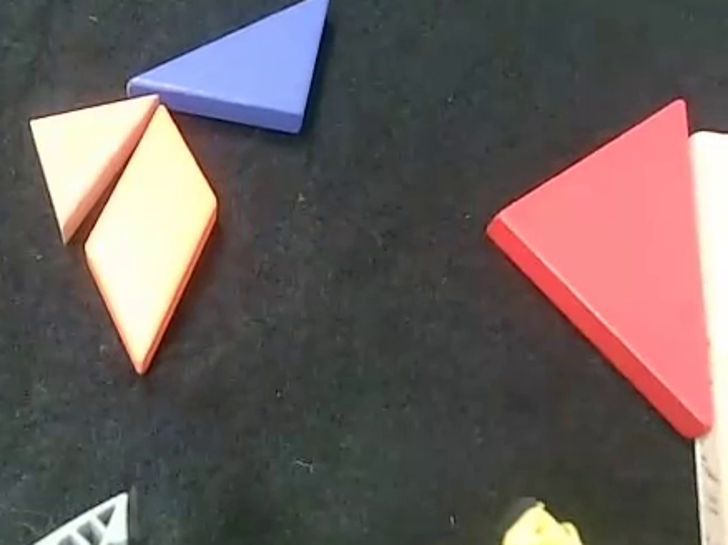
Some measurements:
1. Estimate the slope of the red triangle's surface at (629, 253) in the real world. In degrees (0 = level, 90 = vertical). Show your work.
Normal (right, down, forward): x=0.21, y=-0.49, z=-0.85
Up: x=0.24, y=-0.50, z=-0.83
Result: 2°.
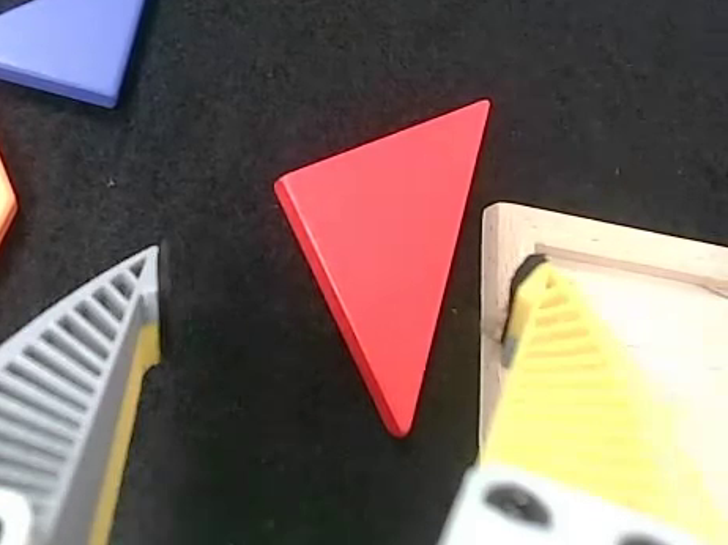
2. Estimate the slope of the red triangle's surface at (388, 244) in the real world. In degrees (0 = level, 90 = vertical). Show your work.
Normal (right, down, forward): x=0.35, y=-0.20, z=-0.91
Up: x=0.37, y=-0.23, z=-0.90
Result: 2°.
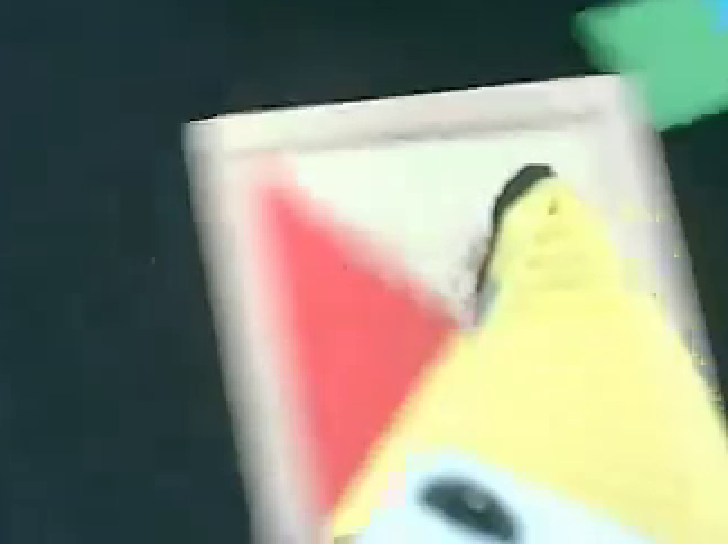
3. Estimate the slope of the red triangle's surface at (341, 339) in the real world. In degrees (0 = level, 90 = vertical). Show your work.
Normal (right, down, forward): x=0.33, y=0.05, z=-0.94
Up: x=0.33, y=0.07, z=-0.94
Result: 1°.
